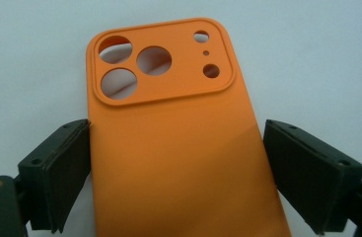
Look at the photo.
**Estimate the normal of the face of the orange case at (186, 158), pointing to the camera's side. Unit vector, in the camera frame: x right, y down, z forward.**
(0.08, -0.12, -0.99)

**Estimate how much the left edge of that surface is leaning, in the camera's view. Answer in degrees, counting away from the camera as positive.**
-6

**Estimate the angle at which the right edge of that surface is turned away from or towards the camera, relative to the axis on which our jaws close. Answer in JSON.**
{"direction": "towards", "degrees": 3}

